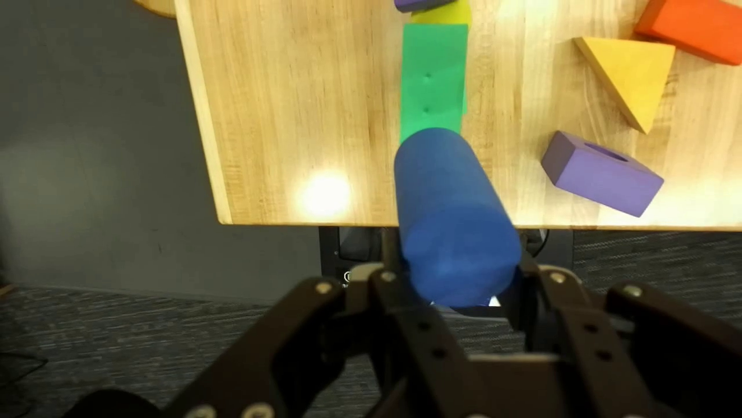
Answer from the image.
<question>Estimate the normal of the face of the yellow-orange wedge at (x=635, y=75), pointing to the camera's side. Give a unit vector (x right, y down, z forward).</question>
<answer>(-0.24, 0.37, -0.90)</answer>
